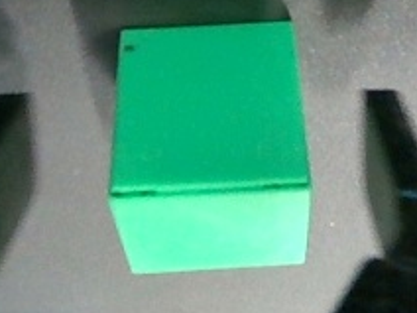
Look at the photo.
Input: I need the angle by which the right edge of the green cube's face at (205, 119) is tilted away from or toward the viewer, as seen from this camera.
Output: 5° toward
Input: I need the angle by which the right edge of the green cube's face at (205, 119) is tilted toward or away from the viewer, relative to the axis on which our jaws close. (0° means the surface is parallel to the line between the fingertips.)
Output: 1° toward
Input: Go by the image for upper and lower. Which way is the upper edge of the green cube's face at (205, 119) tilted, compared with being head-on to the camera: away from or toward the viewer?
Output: away
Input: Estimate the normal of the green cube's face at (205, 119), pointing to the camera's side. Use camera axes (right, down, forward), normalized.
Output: [-0.07, -0.43, -0.90]
